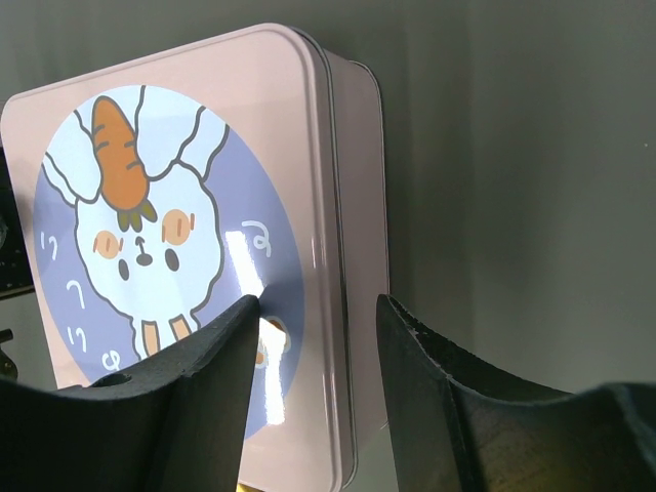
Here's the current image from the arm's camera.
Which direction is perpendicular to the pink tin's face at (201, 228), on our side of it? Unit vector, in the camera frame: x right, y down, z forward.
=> x=-0.46, y=0.15, z=-0.88
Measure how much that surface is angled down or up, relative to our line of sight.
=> down by 9°
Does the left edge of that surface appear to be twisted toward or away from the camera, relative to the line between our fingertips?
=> away from the camera
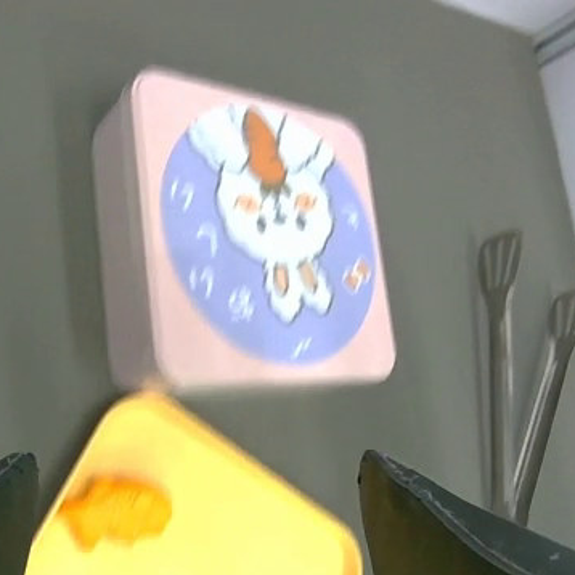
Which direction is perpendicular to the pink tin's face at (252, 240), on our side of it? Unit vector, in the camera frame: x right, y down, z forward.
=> x=0.62, y=-0.27, z=-0.73
